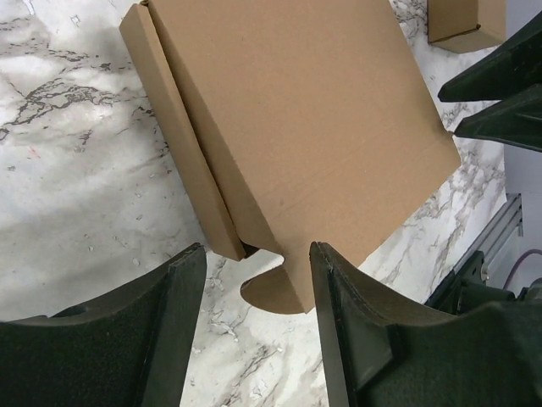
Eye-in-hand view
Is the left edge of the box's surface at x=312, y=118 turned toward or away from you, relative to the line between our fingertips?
toward
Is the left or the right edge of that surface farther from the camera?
right
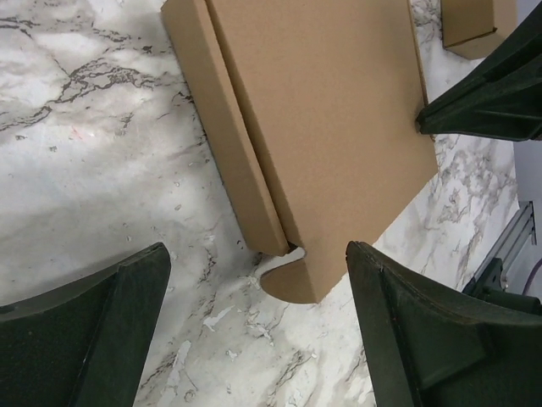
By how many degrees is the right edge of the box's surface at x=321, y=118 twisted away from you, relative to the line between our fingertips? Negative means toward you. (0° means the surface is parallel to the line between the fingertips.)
42
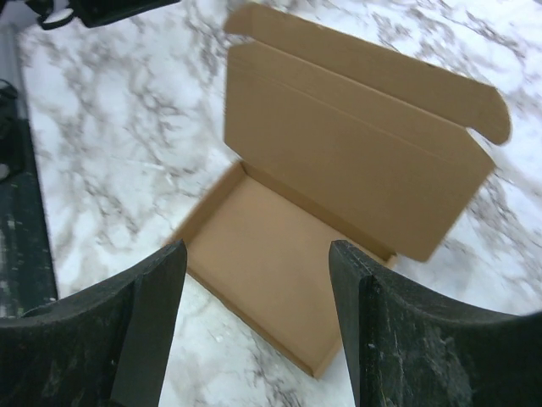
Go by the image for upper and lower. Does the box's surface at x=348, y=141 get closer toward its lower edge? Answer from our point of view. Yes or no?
no
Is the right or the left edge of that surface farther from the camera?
left
